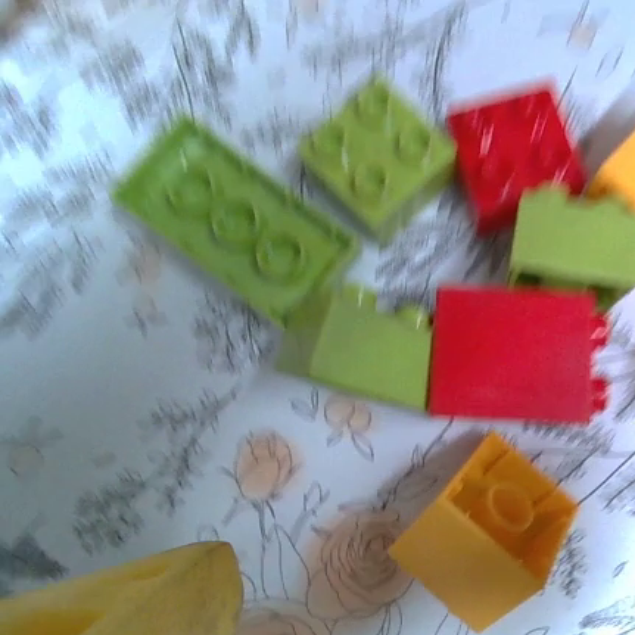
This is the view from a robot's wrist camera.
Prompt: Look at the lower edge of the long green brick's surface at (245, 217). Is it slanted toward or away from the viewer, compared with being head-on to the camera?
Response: toward

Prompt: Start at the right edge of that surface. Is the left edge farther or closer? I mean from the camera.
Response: farther

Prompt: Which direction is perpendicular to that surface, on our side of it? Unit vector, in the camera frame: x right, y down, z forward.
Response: [-0.17, -0.24, -0.96]

